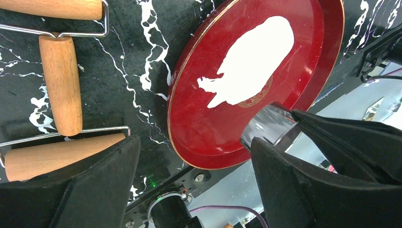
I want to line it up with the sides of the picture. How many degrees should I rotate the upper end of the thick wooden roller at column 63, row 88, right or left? Turn it right by 8 degrees
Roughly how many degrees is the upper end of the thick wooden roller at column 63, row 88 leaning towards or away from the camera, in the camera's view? Towards by 28 degrees
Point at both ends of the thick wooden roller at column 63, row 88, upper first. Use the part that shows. column 55, row 36 and column 69, row 136
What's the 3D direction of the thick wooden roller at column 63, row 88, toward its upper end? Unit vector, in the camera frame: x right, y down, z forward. [0.23, -0.83, -0.51]
